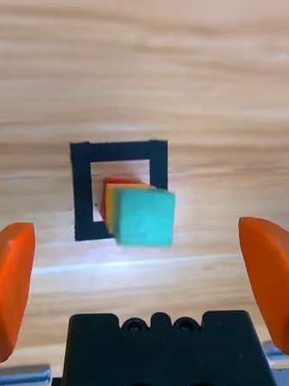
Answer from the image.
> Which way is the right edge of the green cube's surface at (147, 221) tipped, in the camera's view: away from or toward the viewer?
Away.
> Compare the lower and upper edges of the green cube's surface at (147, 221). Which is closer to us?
Upper.
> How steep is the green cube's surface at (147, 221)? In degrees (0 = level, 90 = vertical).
2 degrees.
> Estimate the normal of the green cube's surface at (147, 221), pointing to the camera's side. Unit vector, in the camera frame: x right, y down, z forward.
[0.19, 0.14, -0.97]
